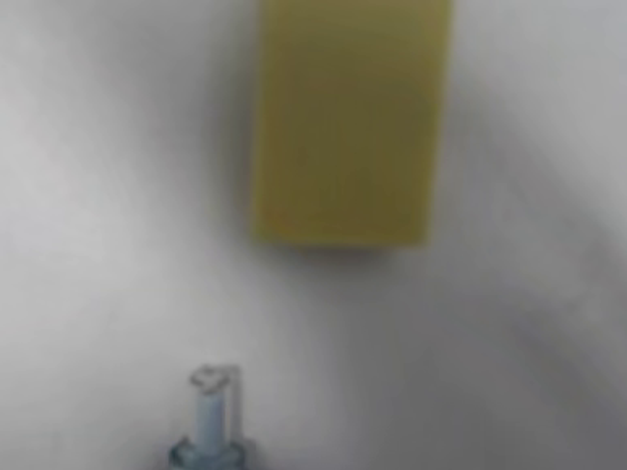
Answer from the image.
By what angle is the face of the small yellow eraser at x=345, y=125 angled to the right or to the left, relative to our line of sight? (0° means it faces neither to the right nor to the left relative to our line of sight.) 7° right
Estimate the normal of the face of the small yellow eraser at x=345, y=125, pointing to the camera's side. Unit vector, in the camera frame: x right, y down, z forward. [0.09, 0.21, -0.97]
